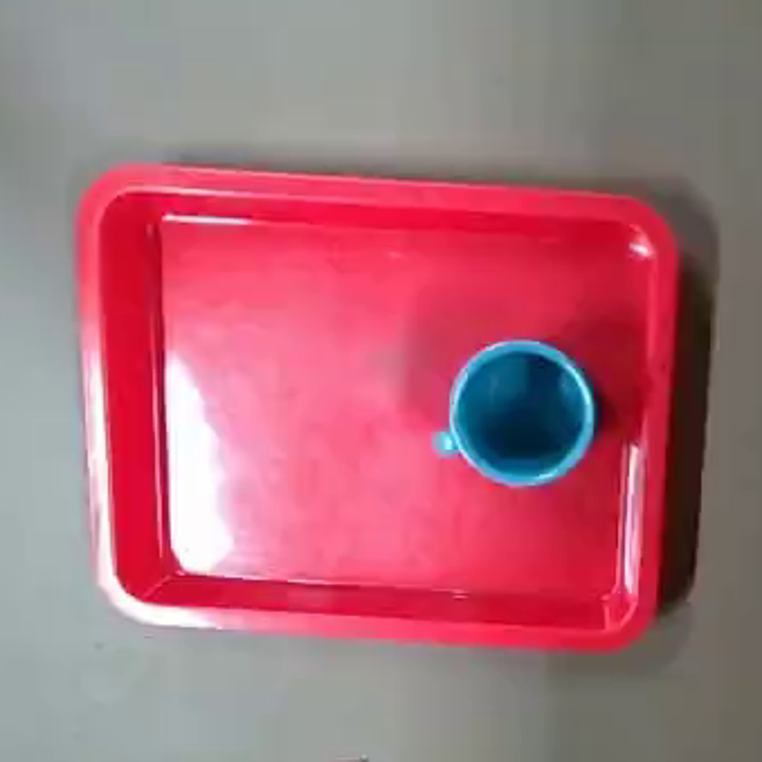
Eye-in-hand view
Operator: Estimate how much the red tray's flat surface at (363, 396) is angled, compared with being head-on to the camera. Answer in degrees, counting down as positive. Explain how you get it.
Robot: Normal (right, down, forward): (-0.32, 0.08, -0.94)
Result: 6
